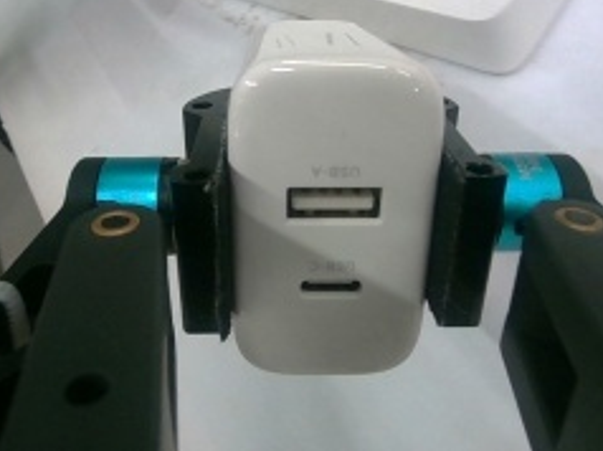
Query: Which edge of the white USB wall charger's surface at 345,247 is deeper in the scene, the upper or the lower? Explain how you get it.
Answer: Normal (right, down, forward): (0.04, 0.42, -0.90)
Result: Lower
